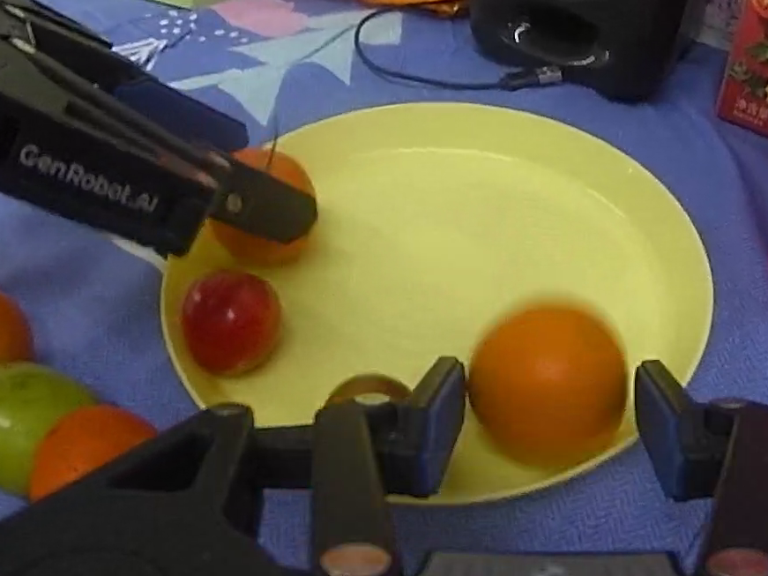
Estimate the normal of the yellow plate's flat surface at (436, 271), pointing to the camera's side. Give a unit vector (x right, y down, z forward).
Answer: [-0.06, -0.70, -0.71]
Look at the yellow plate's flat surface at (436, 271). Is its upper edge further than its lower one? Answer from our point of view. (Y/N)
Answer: Y
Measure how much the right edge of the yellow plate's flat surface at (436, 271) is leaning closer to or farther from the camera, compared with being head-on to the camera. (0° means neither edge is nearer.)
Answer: 0 degrees
